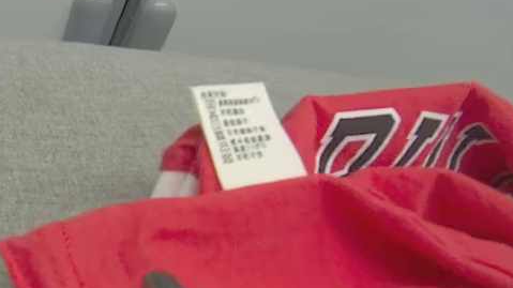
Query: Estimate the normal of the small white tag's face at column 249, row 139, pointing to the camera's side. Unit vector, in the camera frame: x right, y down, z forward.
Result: (0.46, -0.48, -0.75)
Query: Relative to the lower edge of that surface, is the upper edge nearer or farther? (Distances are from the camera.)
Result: farther
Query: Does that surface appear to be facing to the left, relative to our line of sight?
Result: no
